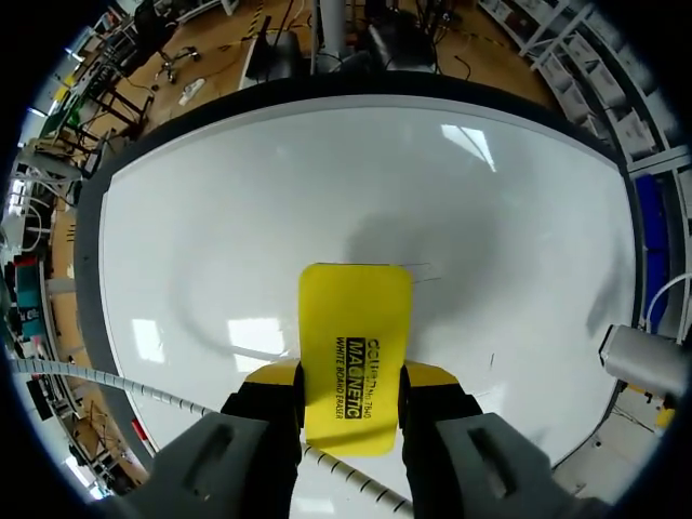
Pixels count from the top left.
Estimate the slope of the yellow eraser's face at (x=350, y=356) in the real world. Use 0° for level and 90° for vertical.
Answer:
2 deg.
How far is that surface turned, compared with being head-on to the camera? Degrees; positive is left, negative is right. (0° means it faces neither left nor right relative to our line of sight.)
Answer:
0
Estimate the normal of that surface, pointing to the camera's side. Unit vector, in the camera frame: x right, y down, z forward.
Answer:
x=-0.02, y=-0.06, z=-1.00
